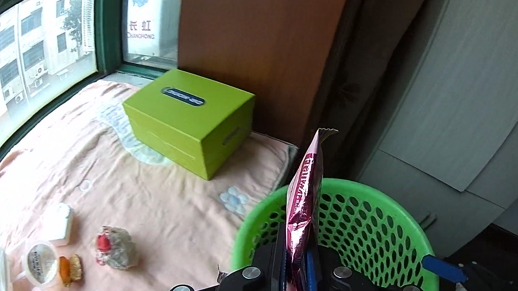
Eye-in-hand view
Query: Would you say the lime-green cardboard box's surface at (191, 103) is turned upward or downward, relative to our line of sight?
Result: upward
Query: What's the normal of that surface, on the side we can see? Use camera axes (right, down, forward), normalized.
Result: [0.05, -0.70, -0.71]
